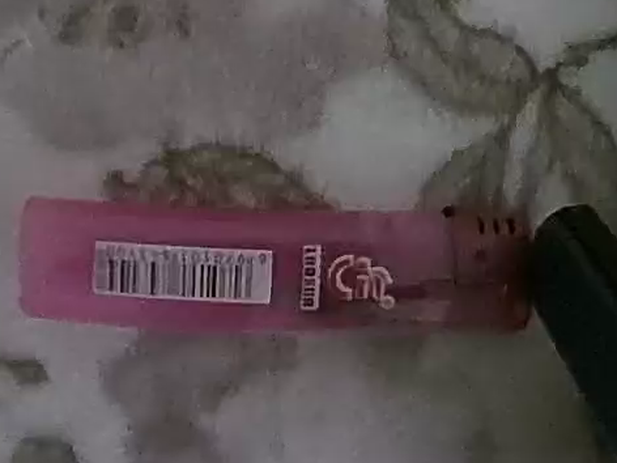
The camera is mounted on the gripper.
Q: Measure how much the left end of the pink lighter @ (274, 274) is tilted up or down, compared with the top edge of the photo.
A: Up by 1°.
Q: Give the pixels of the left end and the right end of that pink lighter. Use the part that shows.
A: (18, 258) and (529, 270)
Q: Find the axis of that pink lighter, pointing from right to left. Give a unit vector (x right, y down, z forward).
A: x=-1.00, y=-0.02, z=-0.02
